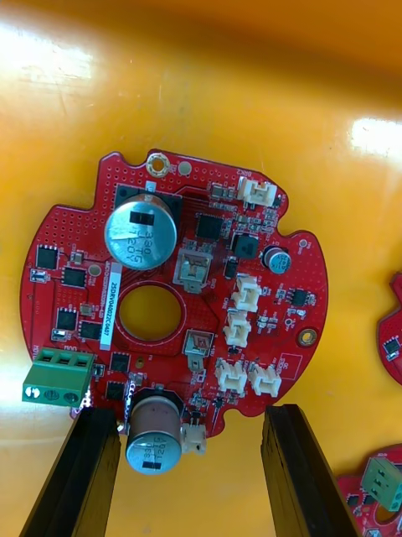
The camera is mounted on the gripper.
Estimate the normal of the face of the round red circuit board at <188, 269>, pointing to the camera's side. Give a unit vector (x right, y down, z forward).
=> [0.10, 0.32, -0.94]
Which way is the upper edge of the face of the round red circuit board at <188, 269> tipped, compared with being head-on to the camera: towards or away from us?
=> Towards.
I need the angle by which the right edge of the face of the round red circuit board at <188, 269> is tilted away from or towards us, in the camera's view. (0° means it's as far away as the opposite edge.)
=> Away by 4°.
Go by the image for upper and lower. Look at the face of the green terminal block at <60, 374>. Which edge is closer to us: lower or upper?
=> Lower.
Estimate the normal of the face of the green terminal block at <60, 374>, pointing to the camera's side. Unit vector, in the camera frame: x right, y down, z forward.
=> [0.21, -0.81, -0.54]
